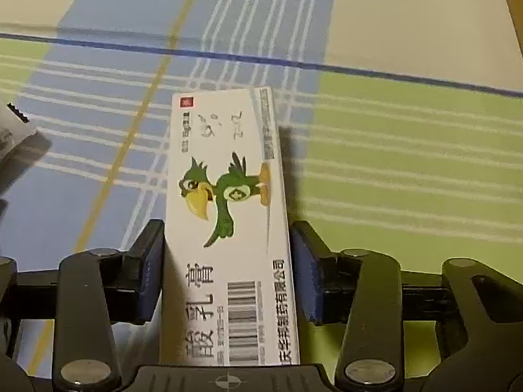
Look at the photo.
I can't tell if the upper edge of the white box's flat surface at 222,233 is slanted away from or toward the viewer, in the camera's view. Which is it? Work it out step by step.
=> Normal (right, down, forward): x=-0.02, y=-0.48, z=-0.87
Result: Away
